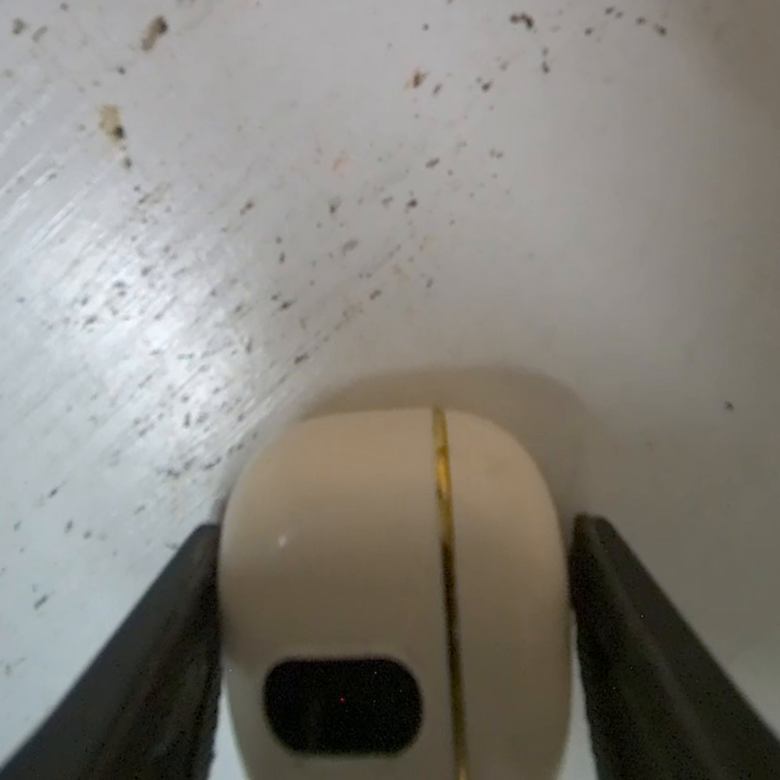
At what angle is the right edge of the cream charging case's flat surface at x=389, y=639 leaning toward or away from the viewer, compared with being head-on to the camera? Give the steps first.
Normal (right, down, forward): x=0.01, y=0.29, z=-0.96
Result: Away from the viewer by 1°.
